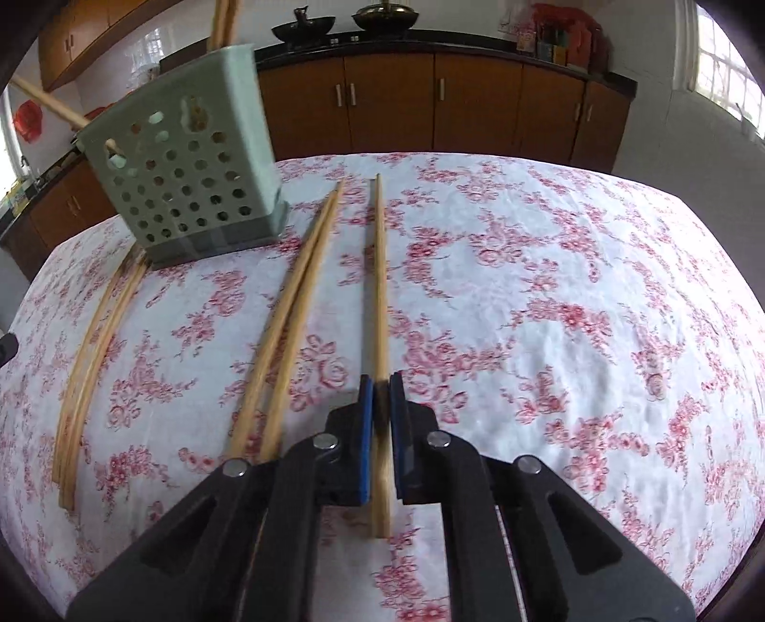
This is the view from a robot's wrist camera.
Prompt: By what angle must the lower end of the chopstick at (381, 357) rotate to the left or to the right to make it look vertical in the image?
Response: Turn it left by 1 degree

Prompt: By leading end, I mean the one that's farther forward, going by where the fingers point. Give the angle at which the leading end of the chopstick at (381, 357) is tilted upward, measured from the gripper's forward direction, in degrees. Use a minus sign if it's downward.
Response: 38

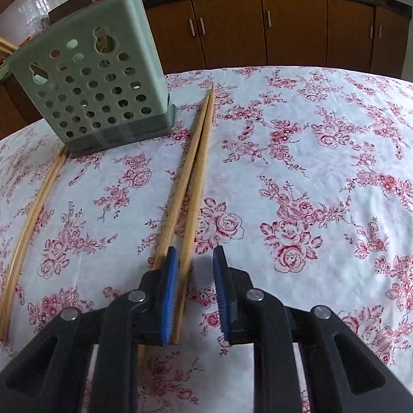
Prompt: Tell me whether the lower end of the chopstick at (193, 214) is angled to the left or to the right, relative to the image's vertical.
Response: Left

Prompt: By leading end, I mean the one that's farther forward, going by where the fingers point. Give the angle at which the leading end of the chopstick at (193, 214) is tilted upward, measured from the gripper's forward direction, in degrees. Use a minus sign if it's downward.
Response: 41

